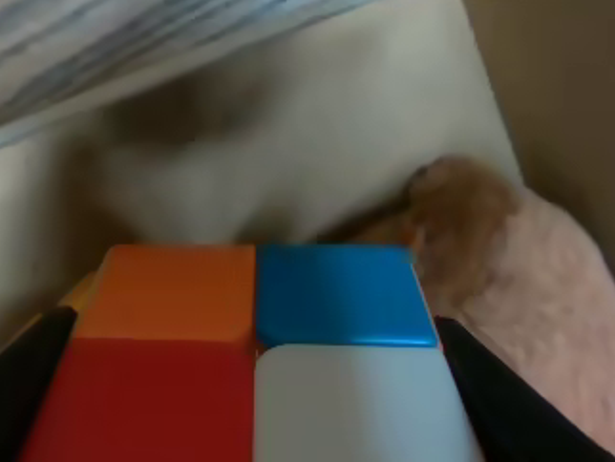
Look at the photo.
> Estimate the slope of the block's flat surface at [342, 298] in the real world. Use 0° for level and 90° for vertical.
73 degrees.
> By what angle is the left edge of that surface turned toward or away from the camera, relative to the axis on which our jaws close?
1 degree toward.
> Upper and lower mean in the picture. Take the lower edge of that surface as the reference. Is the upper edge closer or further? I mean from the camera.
Further.
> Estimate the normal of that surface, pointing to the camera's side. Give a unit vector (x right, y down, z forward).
[0.06, -0.82, -0.57]
